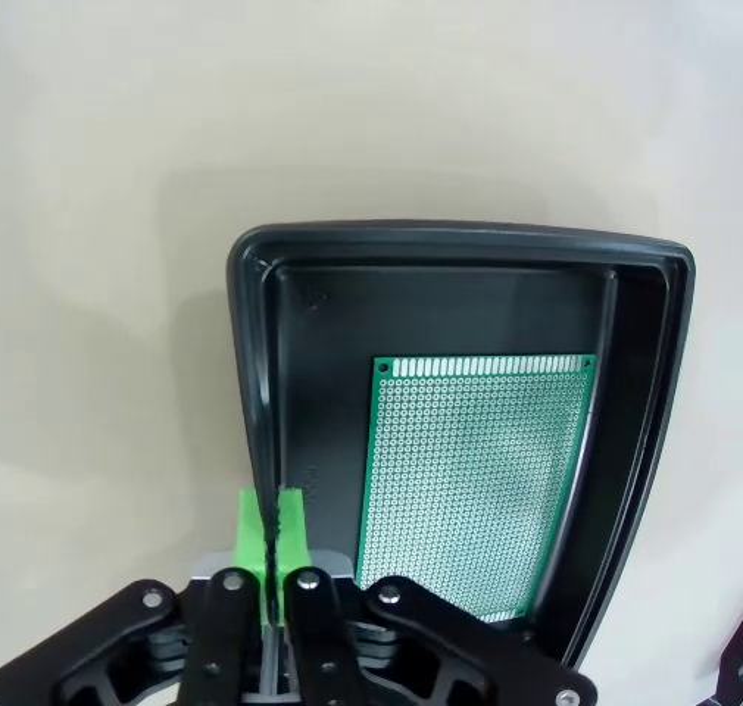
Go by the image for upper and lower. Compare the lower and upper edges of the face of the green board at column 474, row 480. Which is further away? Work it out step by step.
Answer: Normal (right, down, forward): (0.23, 0.30, -0.93)
Result: Lower
